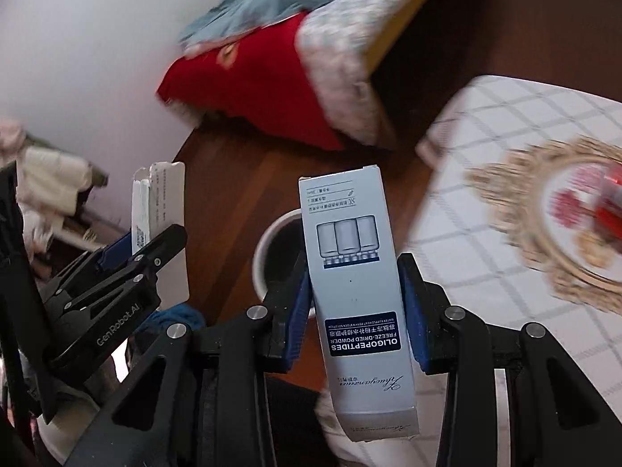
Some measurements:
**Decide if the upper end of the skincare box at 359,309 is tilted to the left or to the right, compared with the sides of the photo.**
left

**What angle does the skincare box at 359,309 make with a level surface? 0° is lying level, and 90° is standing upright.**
21°

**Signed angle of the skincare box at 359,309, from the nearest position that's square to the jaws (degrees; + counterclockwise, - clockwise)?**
10

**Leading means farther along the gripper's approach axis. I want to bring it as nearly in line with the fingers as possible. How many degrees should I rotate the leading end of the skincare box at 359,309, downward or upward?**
turn it down by 64°

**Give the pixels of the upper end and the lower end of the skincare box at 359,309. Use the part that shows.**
338,170 and 382,443

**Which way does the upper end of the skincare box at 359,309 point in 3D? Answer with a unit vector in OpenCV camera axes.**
x=-0.13, y=-0.99, z=0.06

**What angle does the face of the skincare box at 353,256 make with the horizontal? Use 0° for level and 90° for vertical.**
22°

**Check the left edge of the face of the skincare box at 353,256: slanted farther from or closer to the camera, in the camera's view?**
farther

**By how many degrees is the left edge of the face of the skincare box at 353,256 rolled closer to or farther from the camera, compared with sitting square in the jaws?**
farther by 9°

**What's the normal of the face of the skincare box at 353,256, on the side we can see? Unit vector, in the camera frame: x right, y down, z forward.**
x=-0.30, y=-0.07, z=-0.95

